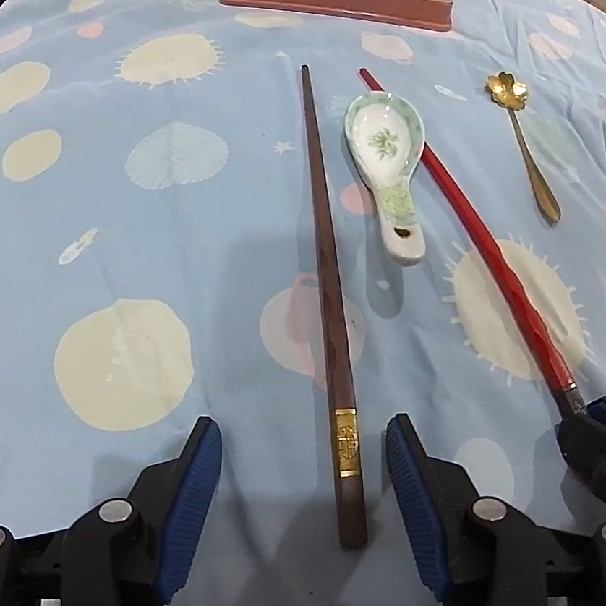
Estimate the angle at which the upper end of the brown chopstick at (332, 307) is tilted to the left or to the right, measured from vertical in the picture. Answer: Left by 6°
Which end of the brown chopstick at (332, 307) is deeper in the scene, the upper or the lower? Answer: Upper
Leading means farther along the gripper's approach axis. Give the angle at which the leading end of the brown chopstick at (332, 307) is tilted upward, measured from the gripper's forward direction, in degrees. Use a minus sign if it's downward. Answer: 42
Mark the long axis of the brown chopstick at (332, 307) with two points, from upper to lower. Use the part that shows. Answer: (304, 65) and (354, 549)
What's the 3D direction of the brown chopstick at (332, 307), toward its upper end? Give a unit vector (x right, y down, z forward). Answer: [-0.05, -0.84, 0.54]
